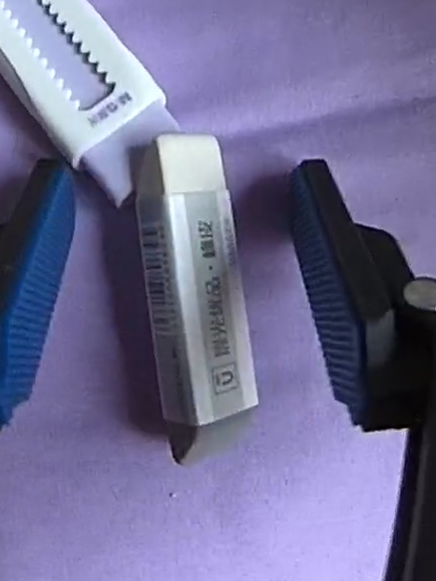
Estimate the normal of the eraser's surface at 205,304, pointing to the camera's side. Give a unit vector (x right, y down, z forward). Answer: [0.58, 0.01, -0.82]
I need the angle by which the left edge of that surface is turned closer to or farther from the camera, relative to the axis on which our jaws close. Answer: Closer to the camera by 32 degrees
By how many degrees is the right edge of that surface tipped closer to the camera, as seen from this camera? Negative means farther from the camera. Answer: -34
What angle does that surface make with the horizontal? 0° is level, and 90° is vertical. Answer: 34 degrees
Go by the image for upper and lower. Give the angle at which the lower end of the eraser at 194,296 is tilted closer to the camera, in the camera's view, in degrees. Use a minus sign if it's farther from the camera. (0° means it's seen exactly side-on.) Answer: -7
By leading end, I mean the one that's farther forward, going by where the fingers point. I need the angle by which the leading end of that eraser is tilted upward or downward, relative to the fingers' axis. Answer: Upward by 55 degrees
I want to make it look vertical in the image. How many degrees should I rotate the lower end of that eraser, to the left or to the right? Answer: Turn it to the left by 8 degrees
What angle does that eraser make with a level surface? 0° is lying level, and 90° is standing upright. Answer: 7 degrees
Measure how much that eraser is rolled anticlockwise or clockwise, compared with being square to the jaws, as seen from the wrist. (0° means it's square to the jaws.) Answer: Anticlockwise by 10 degrees
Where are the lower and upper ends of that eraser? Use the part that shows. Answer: 218,457 and 171,132
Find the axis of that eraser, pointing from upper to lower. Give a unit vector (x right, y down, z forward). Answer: [0.14, 0.98, 0.11]
